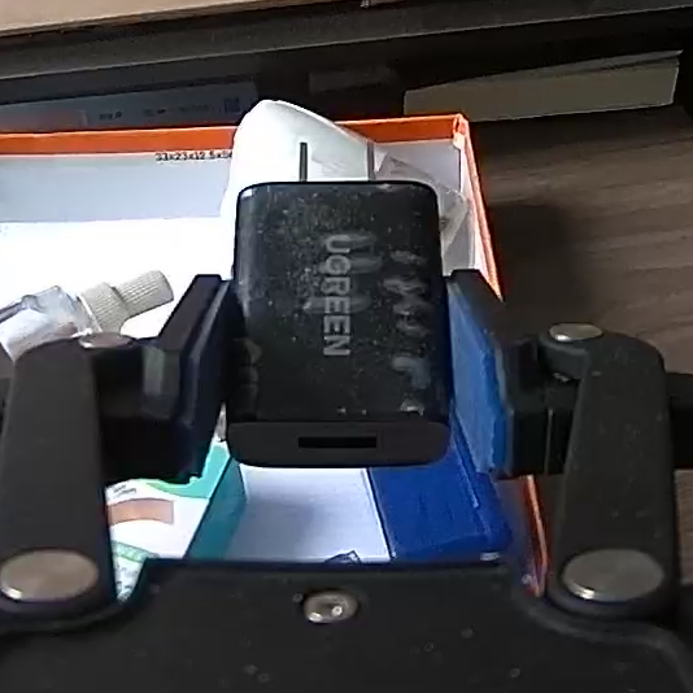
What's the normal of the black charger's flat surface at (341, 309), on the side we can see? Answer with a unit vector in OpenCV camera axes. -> x=-0.03, y=-0.48, z=-0.87
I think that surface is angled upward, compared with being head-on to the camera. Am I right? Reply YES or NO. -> YES
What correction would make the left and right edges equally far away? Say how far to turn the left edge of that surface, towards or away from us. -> Turn it 2° towards us.
